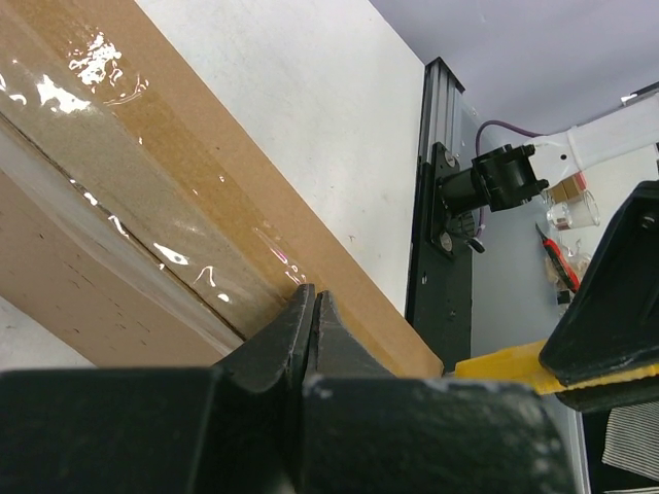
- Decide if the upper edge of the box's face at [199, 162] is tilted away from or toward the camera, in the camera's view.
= Away
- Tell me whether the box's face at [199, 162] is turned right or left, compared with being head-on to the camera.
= Right
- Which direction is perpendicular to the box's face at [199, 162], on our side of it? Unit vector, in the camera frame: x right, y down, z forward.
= (0.69, -0.29, -0.66)
